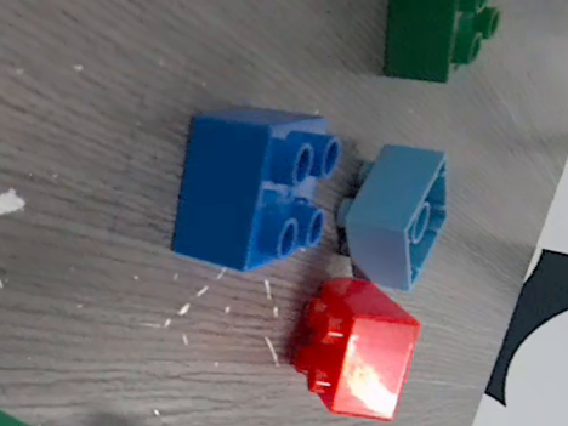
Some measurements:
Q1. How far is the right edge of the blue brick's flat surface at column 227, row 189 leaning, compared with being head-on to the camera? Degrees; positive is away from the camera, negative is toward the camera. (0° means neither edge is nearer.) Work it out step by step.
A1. Normal (right, down, forward): x=-0.37, y=0.15, z=-0.92
Result: -25

